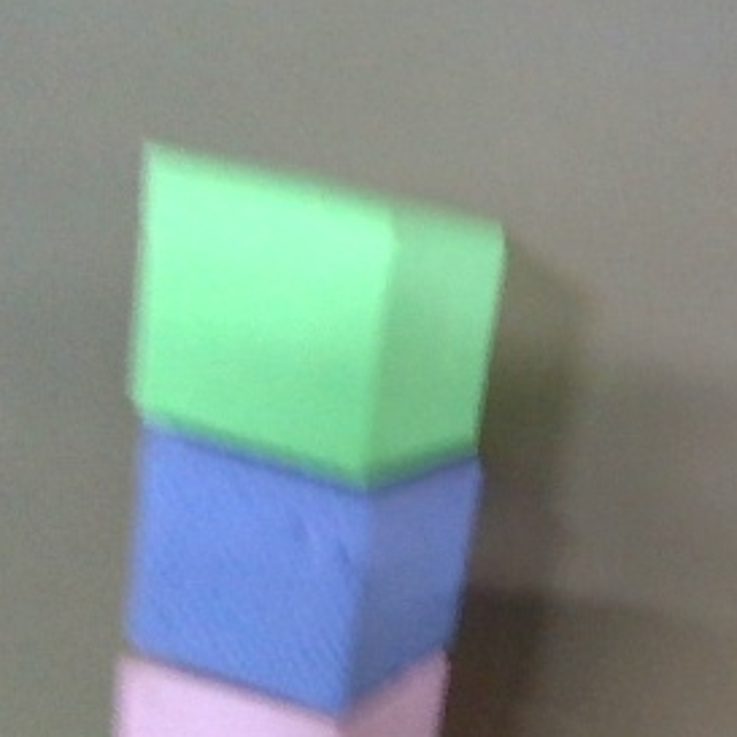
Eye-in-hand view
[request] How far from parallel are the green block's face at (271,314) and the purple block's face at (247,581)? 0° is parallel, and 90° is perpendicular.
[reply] 4°
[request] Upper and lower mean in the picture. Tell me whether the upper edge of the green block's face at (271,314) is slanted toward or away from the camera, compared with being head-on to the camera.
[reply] toward the camera
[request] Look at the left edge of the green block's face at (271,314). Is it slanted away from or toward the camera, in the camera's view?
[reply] away from the camera
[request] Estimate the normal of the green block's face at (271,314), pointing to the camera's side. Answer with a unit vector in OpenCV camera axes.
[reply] x=-0.44, y=0.18, z=-0.88
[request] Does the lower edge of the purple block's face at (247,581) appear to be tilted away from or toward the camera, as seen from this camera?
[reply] away from the camera
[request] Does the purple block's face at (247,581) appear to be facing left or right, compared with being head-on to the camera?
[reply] left
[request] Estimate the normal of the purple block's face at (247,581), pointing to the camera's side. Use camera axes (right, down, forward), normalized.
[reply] x=-0.46, y=0.12, z=-0.88
